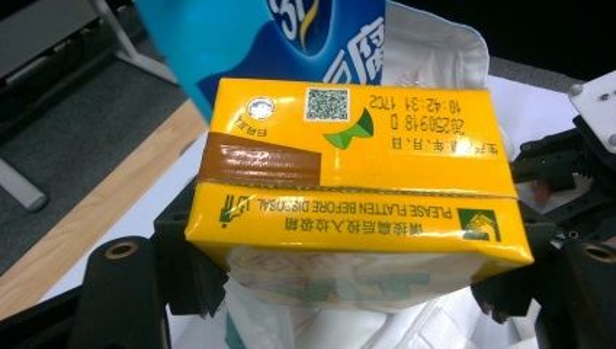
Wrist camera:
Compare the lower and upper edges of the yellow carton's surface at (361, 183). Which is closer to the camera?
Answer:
Lower.
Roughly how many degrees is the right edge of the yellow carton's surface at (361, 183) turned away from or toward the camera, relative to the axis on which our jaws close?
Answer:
1 degree toward.
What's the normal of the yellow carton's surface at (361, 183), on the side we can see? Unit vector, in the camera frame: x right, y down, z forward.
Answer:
(-0.02, -0.41, -0.91)
